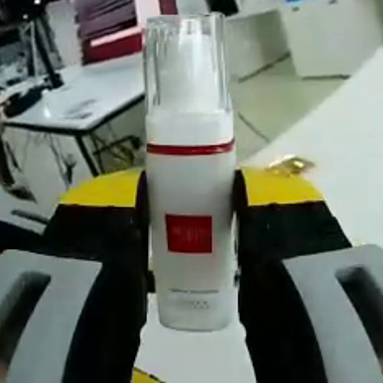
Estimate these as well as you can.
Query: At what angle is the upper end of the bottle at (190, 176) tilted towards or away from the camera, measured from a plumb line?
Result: 2° away from the camera
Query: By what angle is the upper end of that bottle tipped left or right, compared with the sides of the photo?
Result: 2° left
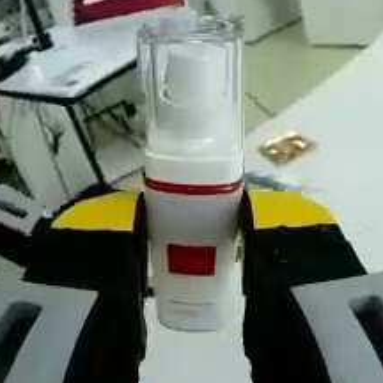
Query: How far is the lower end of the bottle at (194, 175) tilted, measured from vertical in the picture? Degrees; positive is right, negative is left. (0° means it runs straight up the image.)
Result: -3
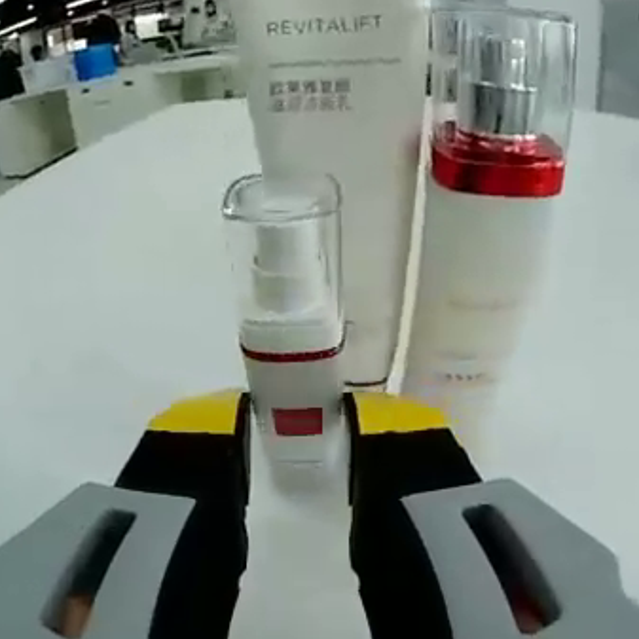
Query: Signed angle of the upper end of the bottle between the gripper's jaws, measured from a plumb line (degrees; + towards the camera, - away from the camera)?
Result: -9
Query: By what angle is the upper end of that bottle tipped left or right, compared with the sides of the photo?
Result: 5° left
